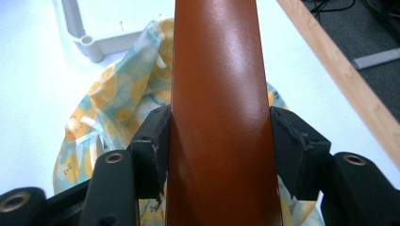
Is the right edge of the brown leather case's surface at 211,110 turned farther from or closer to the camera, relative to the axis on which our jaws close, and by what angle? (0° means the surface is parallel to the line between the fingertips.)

0 deg.

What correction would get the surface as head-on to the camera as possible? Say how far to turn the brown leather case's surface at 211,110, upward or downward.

Turn it downward by 17 deg.

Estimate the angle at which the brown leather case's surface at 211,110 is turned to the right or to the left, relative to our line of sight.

To the right by 4 deg.

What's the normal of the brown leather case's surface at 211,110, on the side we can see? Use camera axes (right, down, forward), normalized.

x=0.00, y=-0.28, z=-0.96

